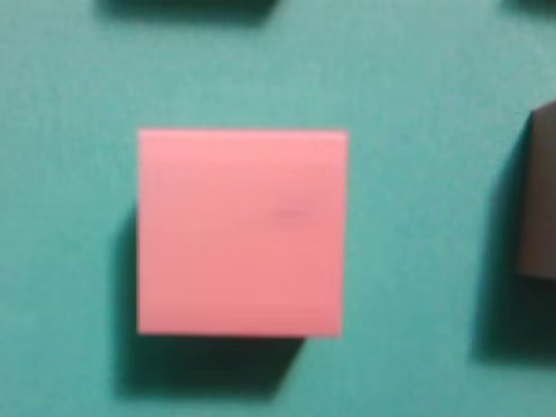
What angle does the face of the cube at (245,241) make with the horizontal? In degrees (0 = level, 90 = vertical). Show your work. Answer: Normal (right, down, forward): x=0.01, y=-0.02, z=-1.00
Up: x=0.05, y=-0.05, z=-1.00
Result: 3°
